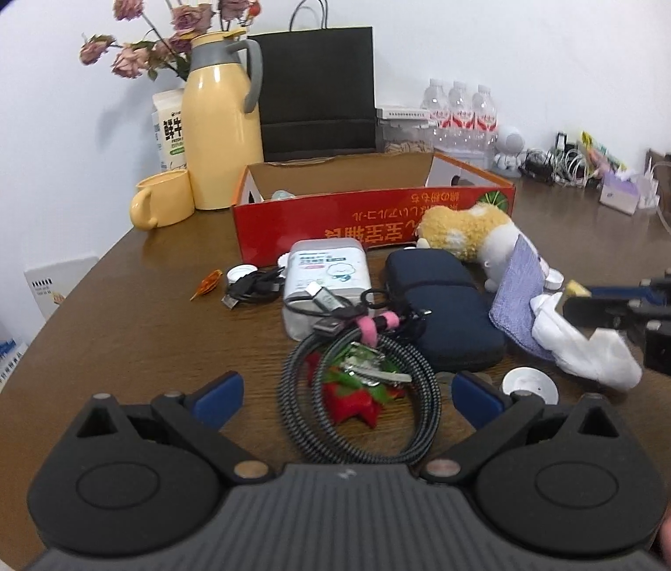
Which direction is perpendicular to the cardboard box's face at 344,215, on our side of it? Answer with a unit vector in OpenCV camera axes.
[0.20, 0.55, -0.81]
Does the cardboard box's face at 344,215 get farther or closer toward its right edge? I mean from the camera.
Farther.
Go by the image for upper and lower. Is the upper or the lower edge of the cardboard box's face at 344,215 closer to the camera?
The upper edge.
